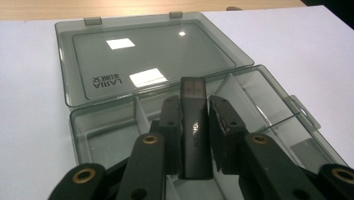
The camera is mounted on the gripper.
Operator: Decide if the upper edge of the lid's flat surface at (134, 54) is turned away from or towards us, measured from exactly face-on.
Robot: away
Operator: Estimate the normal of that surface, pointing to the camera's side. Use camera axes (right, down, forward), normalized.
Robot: x=0.21, y=-0.51, z=-0.83
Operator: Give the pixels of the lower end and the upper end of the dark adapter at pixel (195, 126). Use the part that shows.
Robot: (197, 179) and (193, 77)
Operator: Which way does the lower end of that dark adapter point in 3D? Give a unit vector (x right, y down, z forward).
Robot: x=-0.03, y=0.79, z=-0.61
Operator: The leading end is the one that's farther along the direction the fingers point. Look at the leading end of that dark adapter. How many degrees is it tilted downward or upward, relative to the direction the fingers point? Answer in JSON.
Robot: {"direction": "up", "degrees": 35}
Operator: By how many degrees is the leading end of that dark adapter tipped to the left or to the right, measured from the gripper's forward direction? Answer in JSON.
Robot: {"direction": "right", "degrees": 2}
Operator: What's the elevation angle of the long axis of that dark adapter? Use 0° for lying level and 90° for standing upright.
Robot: 5°
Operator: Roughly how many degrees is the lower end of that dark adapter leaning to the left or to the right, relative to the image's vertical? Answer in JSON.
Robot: {"direction": "right", "degrees": 2}
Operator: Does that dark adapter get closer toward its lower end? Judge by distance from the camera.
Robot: yes
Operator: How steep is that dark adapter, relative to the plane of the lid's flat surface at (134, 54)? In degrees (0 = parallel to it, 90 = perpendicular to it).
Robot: 5°
